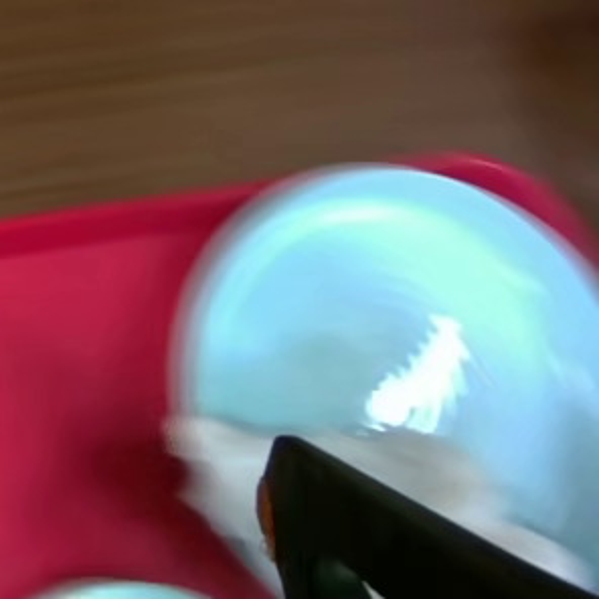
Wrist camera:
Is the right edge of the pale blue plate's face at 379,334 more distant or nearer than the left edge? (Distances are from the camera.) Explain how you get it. Normal (right, down, forward): (0.49, -0.11, -0.86)
Result: more distant
